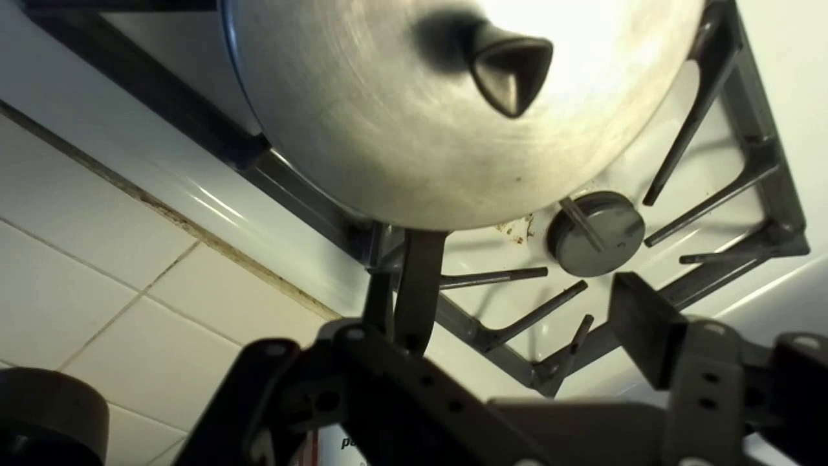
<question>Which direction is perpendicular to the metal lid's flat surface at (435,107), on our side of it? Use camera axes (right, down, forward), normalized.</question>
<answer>[0.06, 0.65, -0.76]</answer>
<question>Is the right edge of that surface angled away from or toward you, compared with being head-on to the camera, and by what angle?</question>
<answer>6° away</answer>
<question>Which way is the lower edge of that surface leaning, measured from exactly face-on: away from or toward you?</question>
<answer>Away</answer>
